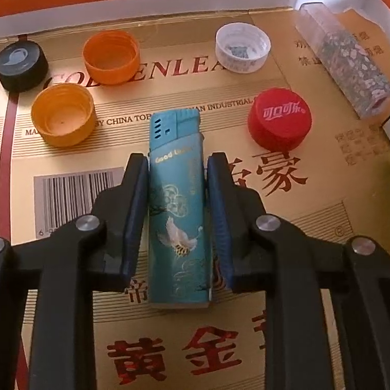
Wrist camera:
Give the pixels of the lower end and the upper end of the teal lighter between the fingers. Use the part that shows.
[180, 307] and [176, 109]
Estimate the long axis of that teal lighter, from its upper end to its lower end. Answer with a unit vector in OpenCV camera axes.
[0.05, 0.96, -0.29]
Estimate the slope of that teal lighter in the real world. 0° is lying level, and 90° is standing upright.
3°
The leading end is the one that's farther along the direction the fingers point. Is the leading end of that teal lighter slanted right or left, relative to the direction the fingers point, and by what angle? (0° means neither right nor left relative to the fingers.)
Left by 2°
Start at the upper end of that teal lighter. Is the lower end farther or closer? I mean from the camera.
Closer
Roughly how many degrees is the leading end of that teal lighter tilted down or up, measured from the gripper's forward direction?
Up by 37°
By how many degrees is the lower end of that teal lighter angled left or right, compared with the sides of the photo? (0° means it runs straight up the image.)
Right by 1°
